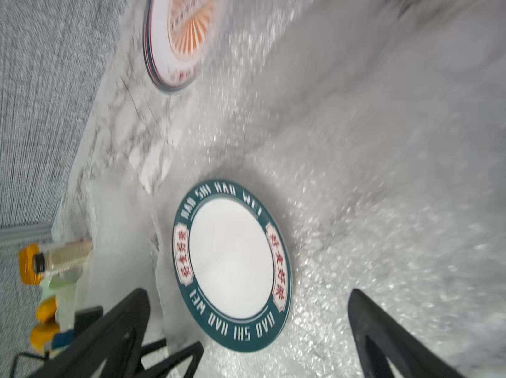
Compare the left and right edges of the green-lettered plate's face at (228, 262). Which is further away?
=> Left.
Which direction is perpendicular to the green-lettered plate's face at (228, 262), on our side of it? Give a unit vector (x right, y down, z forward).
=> (-0.58, 0.05, -0.81)
